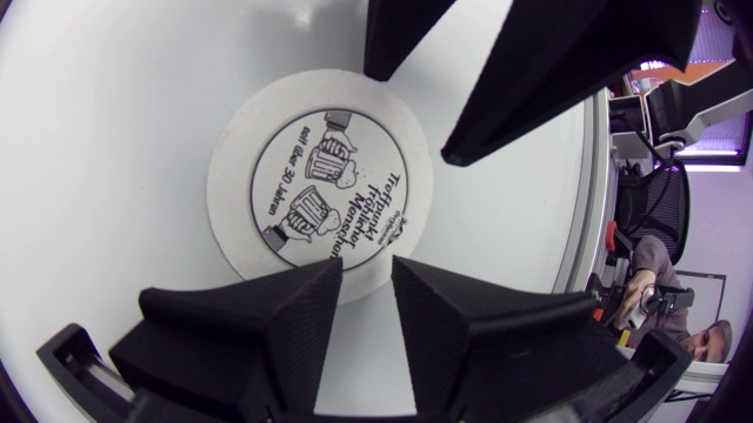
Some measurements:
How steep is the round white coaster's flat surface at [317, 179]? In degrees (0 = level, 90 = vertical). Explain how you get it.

Normal (right, down, forward): (0.46, 0.08, -0.88)
Up: (0.47, 0.08, -0.88)
Result: 0 degrees

